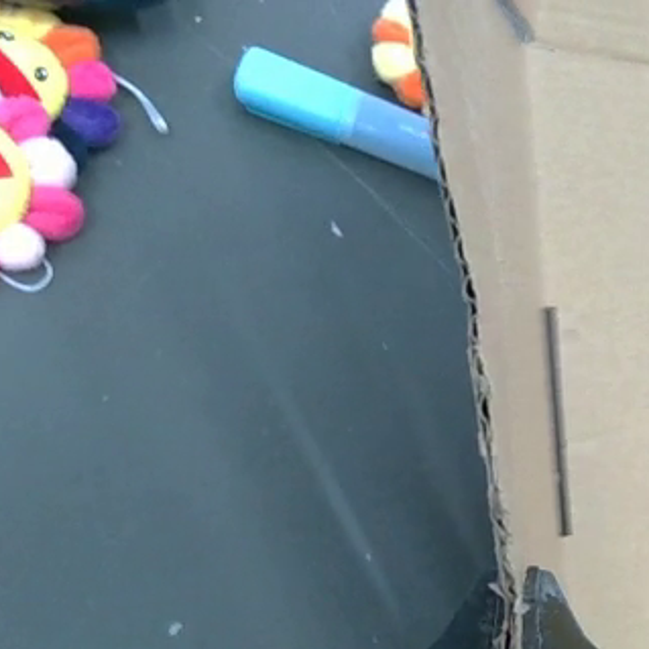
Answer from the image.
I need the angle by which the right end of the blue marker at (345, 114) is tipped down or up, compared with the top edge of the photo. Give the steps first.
Ends: right (446, 154); left (235, 71)
Result: down by 21°

